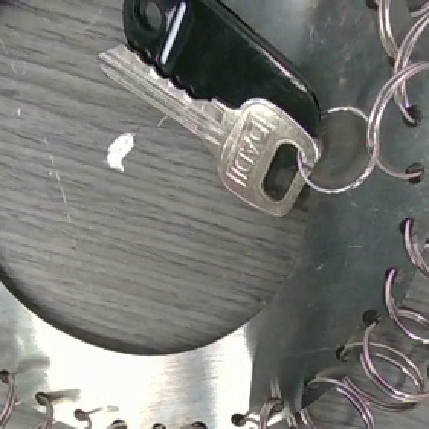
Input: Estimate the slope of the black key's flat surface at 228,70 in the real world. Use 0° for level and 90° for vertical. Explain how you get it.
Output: Normal (right, down, forward): [-0.28, 0.22, -0.94]
Up: [-0.21, 0.16, -0.97]
Result: 6 deg
